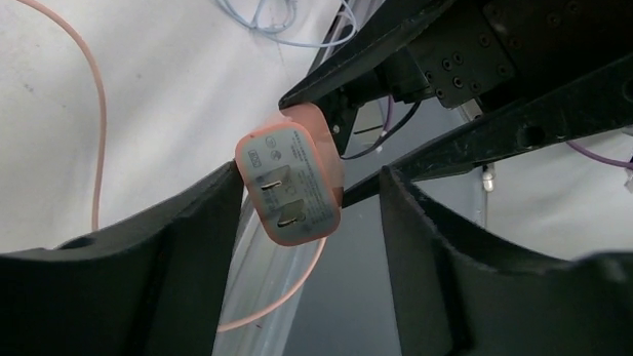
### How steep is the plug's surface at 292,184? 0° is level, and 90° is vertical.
59°.

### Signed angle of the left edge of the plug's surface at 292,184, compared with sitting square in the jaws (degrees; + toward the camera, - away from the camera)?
0

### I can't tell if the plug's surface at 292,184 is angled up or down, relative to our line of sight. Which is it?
Down.

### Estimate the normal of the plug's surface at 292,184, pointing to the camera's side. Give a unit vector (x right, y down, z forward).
x=-0.04, y=0.31, z=-0.95

